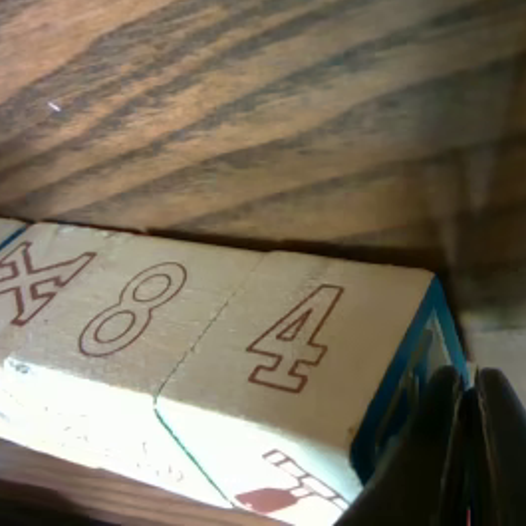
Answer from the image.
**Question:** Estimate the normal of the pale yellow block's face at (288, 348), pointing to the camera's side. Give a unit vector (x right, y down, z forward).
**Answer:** x=-0.34, y=-0.72, z=-0.61

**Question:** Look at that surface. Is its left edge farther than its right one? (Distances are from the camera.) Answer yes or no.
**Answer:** Yes

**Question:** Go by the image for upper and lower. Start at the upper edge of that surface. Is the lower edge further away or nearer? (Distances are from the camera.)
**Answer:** Nearer

